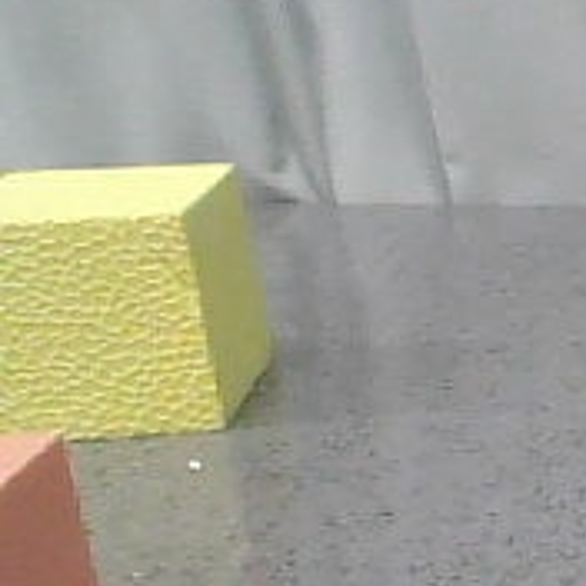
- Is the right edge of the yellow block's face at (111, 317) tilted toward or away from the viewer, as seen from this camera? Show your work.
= Normal (right, down, forward): [-0.14, 0.30, -0.94]
Result: toward
